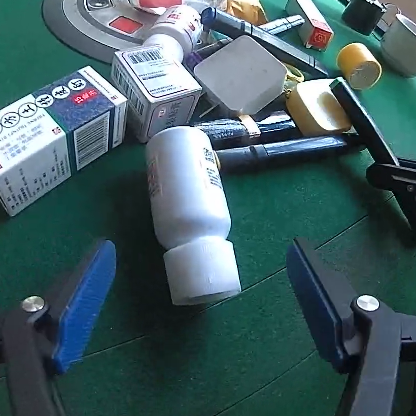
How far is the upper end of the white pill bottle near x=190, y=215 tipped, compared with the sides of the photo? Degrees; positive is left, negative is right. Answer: 11
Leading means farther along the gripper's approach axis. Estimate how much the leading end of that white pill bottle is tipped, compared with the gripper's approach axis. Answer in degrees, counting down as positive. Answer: -48
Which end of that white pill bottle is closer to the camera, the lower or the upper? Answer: Lower
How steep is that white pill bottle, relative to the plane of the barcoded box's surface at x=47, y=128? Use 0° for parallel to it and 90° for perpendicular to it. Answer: 6°
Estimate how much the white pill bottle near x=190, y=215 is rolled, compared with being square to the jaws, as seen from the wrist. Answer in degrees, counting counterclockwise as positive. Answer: 15
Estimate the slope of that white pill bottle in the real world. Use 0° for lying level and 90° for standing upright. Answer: 7°
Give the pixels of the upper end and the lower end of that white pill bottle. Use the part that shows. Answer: x=174, y=127 and x=207, y=302
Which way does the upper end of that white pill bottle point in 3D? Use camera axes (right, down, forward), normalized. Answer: x=-0.20, y=-0.94, z=0.29
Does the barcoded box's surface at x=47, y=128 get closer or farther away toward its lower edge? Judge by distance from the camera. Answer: Closer
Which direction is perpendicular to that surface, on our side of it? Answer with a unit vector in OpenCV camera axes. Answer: x=0.32, y=-0.44, z=-0.84
